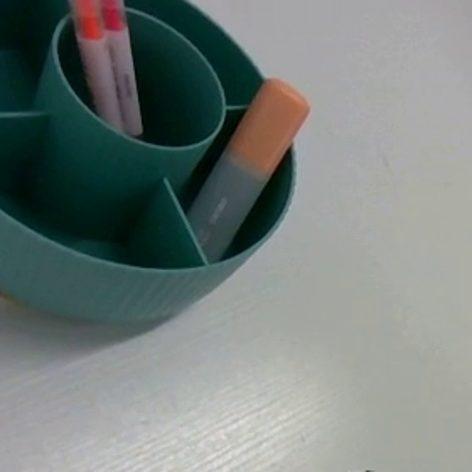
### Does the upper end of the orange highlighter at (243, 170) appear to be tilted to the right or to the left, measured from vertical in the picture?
right

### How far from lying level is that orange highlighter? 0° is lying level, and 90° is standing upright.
45 degrees

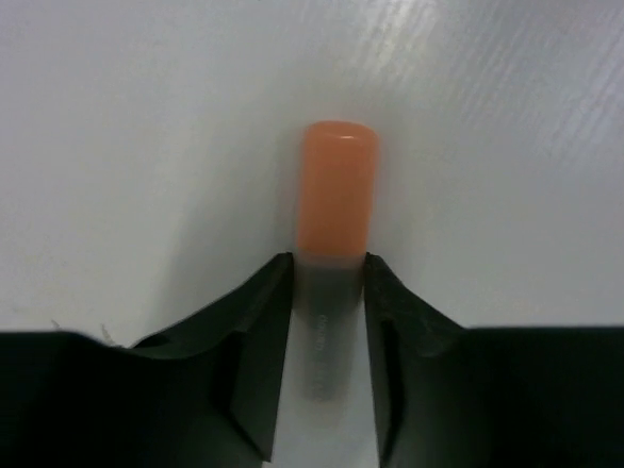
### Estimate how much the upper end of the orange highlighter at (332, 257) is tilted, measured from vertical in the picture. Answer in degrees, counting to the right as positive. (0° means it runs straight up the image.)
3

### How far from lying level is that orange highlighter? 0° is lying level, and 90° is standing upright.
7 degrees

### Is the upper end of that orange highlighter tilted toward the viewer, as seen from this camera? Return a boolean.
true

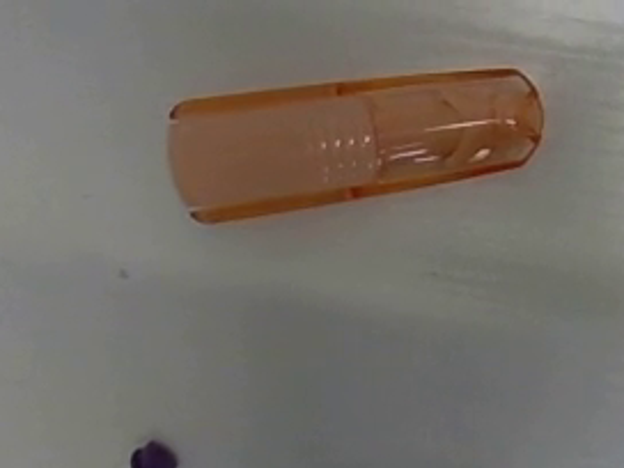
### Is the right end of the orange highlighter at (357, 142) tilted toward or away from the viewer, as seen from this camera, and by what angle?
toward by 10 degrees

